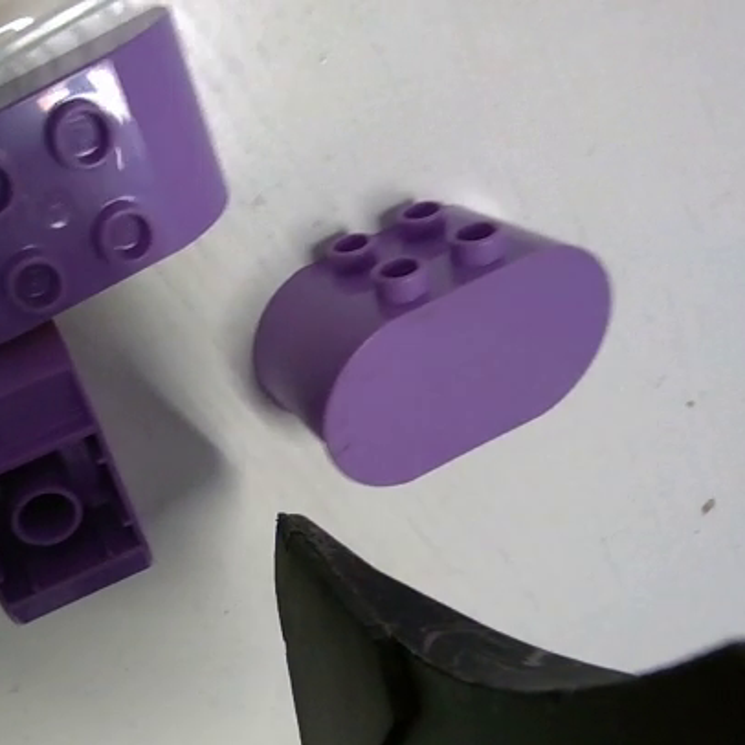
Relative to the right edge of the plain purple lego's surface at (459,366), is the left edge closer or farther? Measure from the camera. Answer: closer
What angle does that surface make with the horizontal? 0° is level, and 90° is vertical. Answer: 1 degree
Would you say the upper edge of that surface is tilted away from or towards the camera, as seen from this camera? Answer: towards
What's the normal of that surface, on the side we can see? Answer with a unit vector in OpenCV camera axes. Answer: [0.53, 0.43, -0.73]
